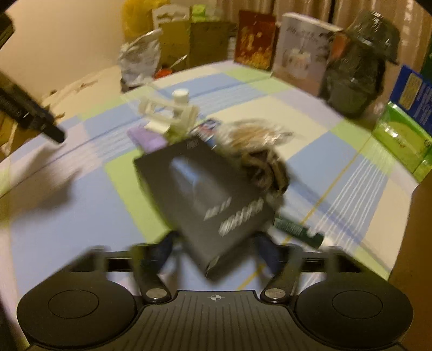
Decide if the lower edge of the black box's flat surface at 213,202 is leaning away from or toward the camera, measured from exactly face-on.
toward
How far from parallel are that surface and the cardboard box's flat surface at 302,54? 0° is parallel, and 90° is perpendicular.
87 degrees
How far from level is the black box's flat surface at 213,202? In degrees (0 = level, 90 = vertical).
4 degrees
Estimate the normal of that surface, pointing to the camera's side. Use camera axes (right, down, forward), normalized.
x=0.01, y=-0.62, z=-0.78
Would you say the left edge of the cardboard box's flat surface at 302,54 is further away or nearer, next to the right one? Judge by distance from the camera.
further away
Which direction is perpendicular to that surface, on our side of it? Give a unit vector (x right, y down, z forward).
x=-0.69, y=0.52, z=-0.50
